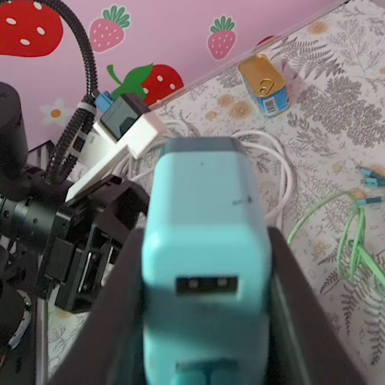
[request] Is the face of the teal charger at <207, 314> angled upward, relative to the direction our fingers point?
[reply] Yes.
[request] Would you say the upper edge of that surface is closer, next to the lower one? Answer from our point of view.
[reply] Yes.
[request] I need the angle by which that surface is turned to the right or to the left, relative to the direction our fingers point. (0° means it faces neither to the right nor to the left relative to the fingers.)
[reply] 0 deg.
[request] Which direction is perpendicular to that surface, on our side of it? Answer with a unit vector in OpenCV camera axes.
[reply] x=-0.03, y=0.51, z=-0.86
